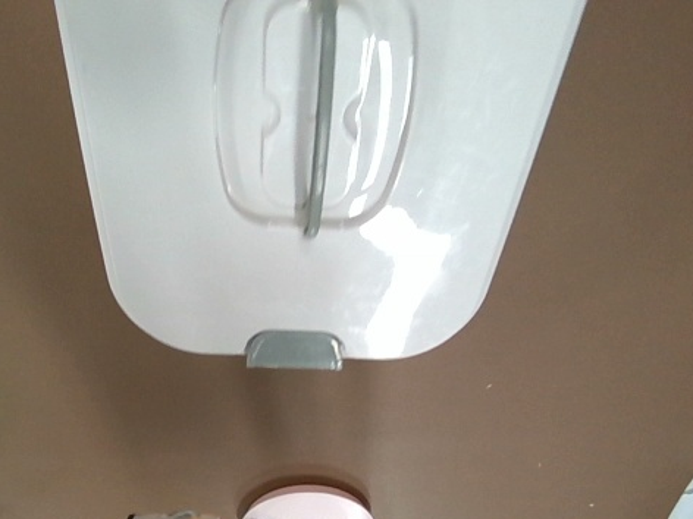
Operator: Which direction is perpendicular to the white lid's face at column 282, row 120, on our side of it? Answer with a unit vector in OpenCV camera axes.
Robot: x=0.10, y=0.51, z=-0.86
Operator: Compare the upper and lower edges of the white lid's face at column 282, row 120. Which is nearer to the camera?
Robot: upper
